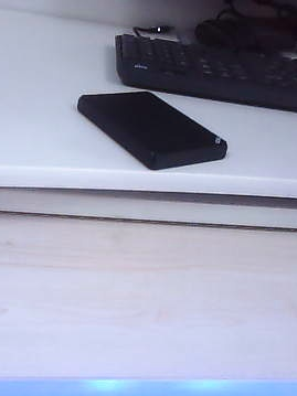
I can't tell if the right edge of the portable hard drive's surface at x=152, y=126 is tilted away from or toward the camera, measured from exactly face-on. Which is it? away
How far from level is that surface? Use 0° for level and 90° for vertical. 1 degree
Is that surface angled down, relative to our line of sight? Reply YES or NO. NO
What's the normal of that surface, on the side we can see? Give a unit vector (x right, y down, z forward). x=0.19, y=-0.85, z=-0.49
